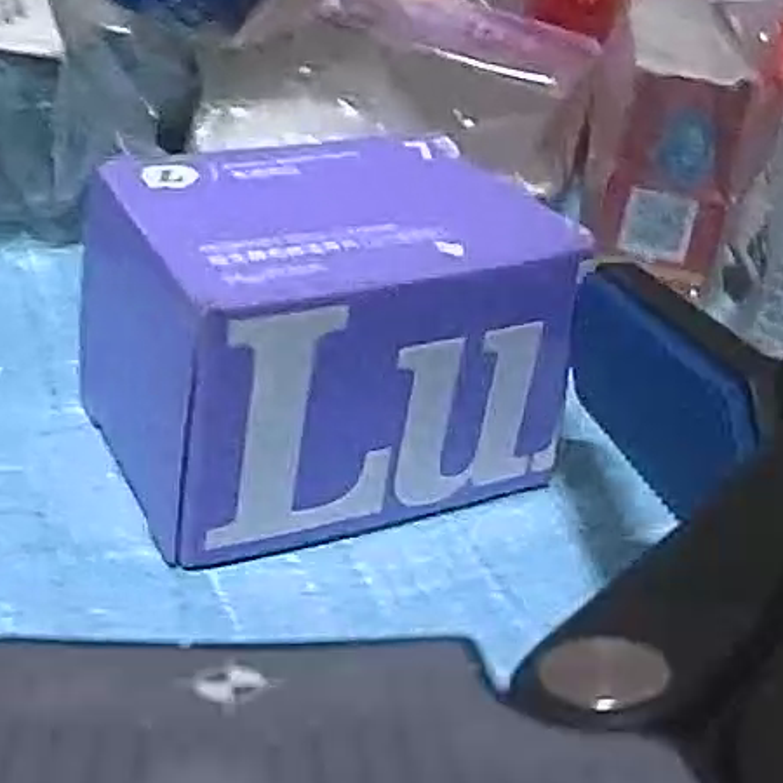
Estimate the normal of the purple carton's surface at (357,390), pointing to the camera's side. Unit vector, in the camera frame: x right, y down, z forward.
(0.46, 0.55, -0.69)

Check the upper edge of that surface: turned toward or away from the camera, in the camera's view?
Toward the camera

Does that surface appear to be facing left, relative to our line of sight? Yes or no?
No

